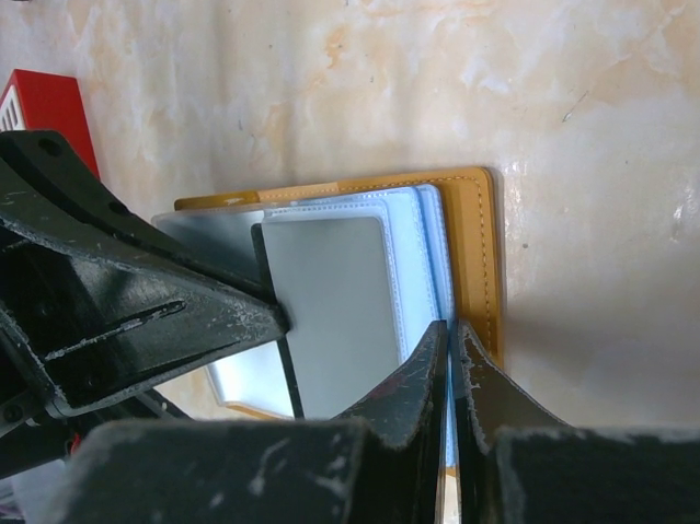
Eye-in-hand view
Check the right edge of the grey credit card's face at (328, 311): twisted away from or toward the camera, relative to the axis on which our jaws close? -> toward
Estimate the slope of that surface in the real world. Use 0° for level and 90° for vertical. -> 12°
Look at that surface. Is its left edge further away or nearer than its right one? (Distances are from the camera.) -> further away
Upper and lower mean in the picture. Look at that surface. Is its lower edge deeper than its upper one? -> yes
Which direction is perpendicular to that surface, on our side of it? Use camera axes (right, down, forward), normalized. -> x=-0.61, y=0.23, z=-0.76
